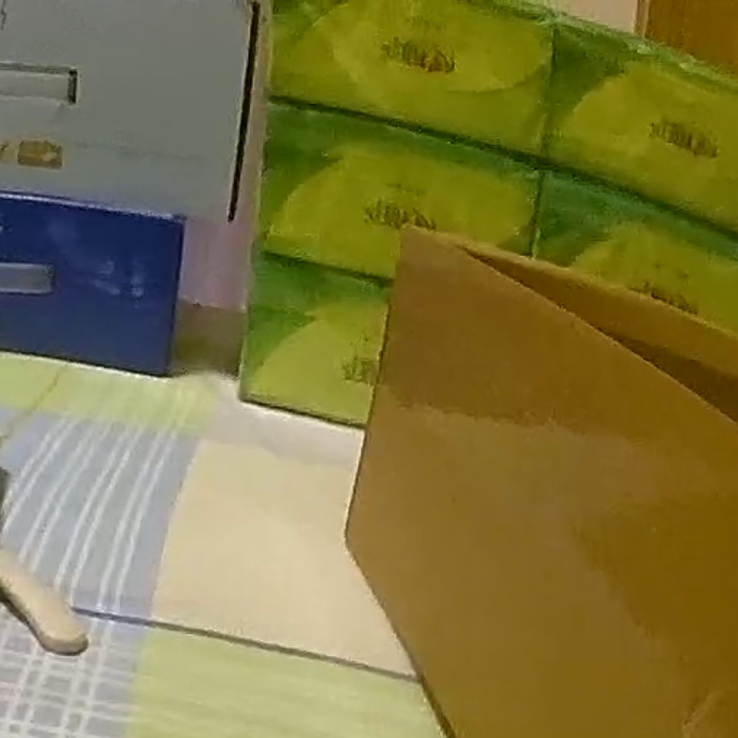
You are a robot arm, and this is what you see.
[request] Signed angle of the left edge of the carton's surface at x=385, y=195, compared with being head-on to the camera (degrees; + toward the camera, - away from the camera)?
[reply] 3
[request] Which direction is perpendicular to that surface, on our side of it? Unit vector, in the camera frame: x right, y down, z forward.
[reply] (0.03, 0.21, -0.98)
